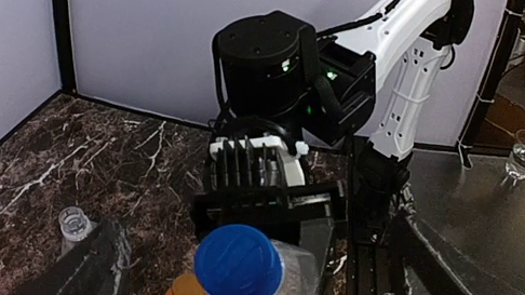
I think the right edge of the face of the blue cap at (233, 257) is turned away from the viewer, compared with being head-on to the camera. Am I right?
No
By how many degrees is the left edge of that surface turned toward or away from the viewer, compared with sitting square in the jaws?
6 degrees away from the viewer
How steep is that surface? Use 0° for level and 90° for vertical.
36 degrees
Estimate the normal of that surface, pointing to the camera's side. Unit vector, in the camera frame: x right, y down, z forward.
(-0.11, -0.28, -0.95)
